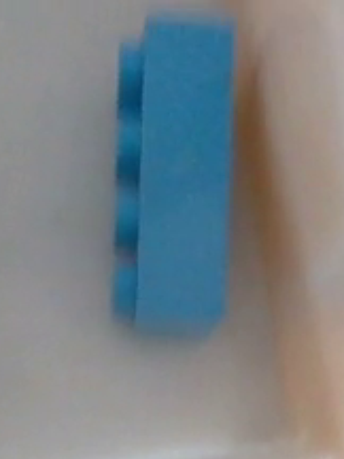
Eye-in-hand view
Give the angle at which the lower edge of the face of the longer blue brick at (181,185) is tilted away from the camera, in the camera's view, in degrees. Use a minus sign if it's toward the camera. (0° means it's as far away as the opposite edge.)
-15
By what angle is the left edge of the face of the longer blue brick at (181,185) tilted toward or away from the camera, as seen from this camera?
6° toward the camera
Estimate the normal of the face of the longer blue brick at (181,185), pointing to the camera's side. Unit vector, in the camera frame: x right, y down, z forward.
(0.09, -0.22, -0.97)
